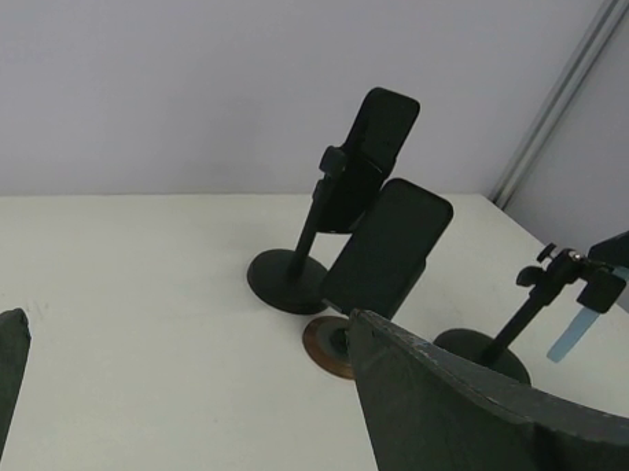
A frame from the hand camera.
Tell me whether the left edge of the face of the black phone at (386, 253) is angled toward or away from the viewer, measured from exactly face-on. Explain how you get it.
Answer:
Normal (right, down, forward): x=-0.28, y=-0.20, z=-0.94
Result: away
